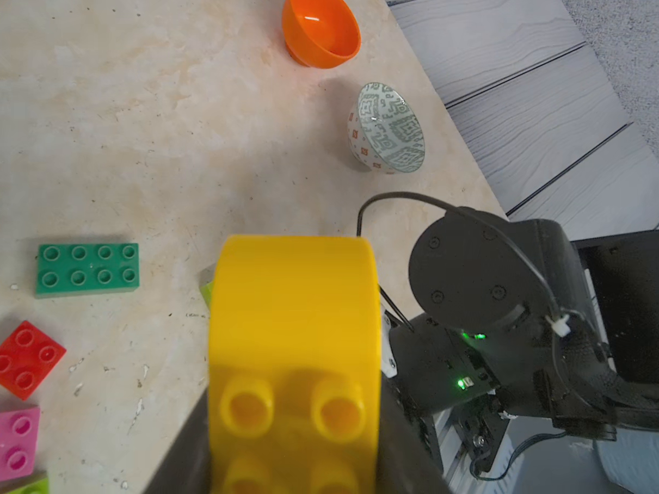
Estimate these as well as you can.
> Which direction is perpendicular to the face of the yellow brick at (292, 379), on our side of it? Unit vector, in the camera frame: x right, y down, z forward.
x=0.12, y=0.12, z=-0.99
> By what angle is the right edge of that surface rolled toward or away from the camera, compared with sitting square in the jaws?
0°.
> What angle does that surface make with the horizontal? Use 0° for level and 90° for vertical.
40°.
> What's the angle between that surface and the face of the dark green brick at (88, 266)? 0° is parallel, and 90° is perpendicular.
40°.
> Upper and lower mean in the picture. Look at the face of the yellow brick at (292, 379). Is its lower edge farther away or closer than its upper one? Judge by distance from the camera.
Farther away.
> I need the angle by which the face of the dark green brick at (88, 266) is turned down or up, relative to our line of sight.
12° up.
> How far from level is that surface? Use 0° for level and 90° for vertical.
3°.
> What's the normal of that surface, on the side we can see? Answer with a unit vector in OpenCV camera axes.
x=0.62, y=-0.26, z=-0.74
